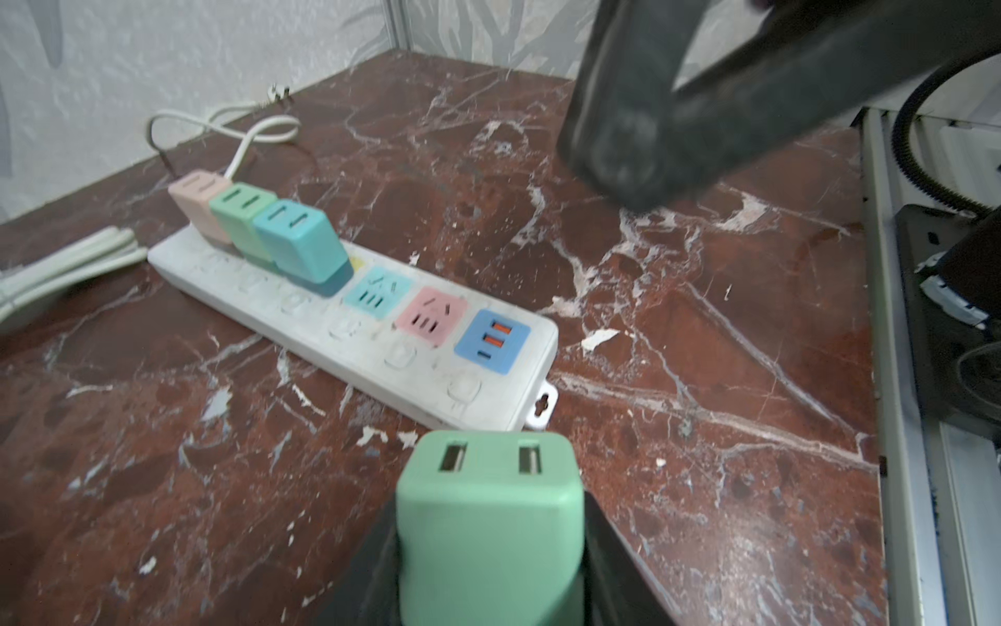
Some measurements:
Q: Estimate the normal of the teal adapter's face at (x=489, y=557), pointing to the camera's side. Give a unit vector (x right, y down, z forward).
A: x=-0.05, y=0.11, z=-0.99
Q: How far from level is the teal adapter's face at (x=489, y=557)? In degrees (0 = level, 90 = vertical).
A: 46°.
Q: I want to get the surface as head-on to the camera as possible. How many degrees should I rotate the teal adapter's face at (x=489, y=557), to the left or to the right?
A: Turn it right by 6°.
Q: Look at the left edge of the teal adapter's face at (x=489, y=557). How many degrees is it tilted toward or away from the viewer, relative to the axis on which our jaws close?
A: Away by 4°.
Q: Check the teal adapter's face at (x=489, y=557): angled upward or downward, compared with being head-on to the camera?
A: Down.
